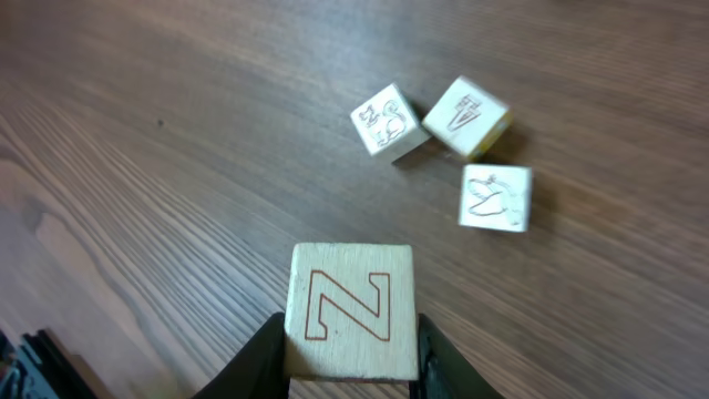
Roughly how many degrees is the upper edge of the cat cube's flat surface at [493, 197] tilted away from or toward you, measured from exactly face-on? 0 degrees
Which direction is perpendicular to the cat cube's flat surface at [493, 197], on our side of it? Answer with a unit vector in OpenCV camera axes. (-0.42, 0.00, -0.91)
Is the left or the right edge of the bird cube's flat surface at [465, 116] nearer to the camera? right
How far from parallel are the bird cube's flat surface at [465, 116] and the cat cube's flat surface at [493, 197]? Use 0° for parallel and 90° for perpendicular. 2 degrees
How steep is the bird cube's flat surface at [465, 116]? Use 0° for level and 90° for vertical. 1 degree
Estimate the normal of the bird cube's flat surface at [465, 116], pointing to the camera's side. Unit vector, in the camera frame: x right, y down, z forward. (-0.43, -0.03, -0.90)
